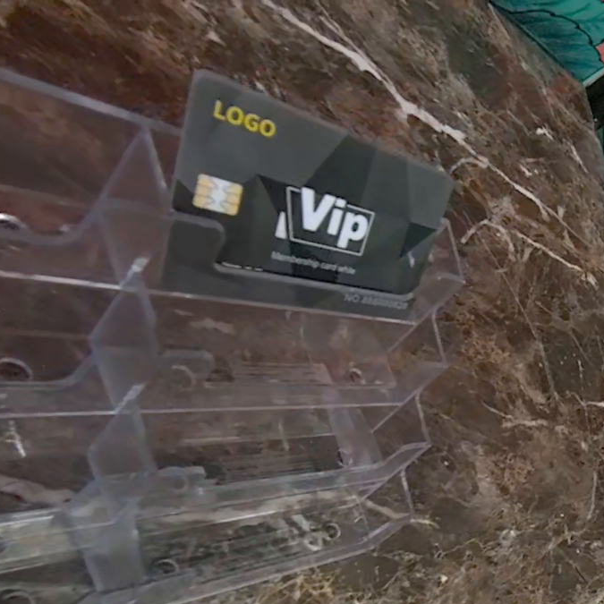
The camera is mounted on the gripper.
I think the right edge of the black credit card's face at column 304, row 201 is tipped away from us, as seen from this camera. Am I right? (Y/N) Y
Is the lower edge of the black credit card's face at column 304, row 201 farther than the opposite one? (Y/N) Y
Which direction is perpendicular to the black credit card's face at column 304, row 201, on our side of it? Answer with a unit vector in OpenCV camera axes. (0.51, 0.44, -0.74)
